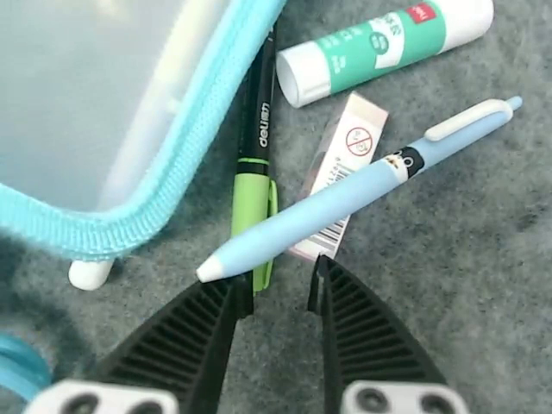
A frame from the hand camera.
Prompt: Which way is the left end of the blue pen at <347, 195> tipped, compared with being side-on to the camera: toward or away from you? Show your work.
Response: Ends: left <199, 280>; right <520, 96>
Axis, right to left (right, down, forward): x=-0.84, y=0.46, z=-0.29
Result: toward

